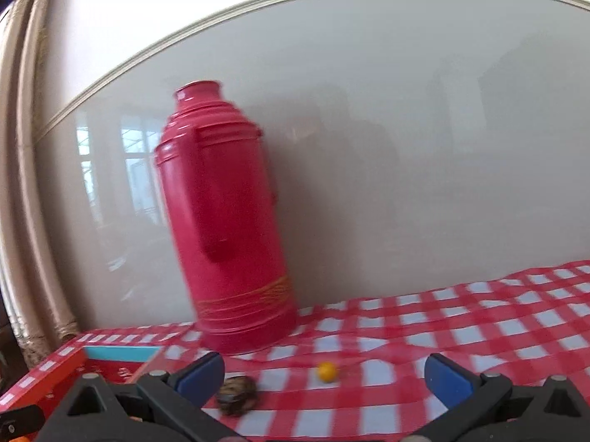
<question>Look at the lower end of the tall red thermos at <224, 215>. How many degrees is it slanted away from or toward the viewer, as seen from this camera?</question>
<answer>Away by 4 degrees</answer>
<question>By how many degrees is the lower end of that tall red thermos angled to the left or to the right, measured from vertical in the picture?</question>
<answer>Right by 12 degrees</answer>
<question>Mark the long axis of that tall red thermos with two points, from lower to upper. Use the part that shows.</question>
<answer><259, 349> and <200, 80></answer>
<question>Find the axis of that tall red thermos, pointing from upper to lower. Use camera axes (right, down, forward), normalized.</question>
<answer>x=0.19, y=0.97, z=0.13</answer>
